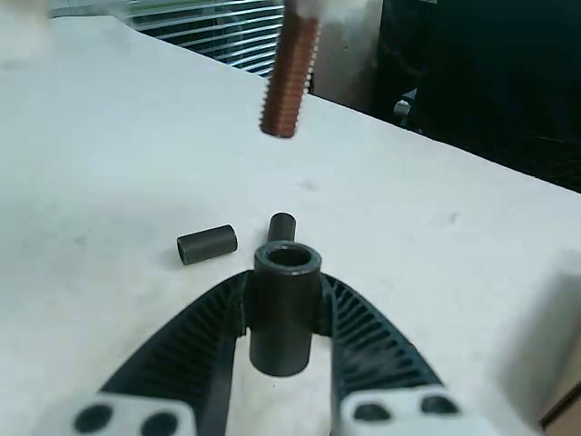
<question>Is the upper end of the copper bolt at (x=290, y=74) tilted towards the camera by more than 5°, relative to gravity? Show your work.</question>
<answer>Ends: upper (x=304, y=6); lower (x=277, y=136)
Axis, lower to upper (right, down, forward): [0.21, -0.90, -0.38]
Up: [0.13, -0.79, -0.59]
Result: No.</answer>
